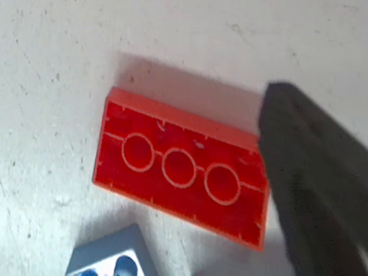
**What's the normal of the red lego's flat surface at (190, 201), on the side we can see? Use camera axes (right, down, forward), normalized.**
[0.01, 0.20, -0.98]

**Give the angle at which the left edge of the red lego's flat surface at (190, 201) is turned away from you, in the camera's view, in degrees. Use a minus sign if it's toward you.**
-1

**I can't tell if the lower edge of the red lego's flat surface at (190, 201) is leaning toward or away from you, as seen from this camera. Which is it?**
Away

